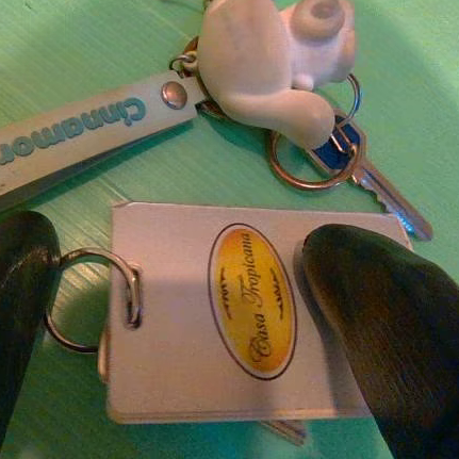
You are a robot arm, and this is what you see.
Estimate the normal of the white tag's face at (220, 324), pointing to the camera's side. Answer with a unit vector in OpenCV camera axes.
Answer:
x=0.38, y=-0.37, z=-0.85
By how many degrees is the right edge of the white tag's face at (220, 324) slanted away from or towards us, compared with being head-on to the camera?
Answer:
away from us by 22°
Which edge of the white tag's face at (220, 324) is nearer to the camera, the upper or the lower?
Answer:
the lower edge
